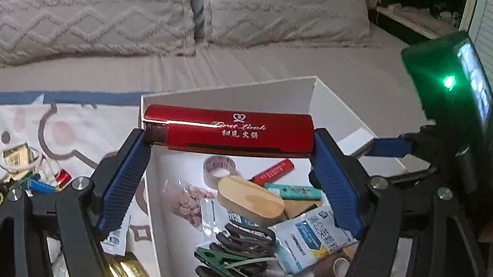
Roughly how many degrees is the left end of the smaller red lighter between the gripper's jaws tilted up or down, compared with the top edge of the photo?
5° up
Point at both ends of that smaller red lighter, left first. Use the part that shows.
<141, 122> and <313, 138>
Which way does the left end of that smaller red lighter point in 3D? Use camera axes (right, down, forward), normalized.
(-0.99, -0.08, -0.06)
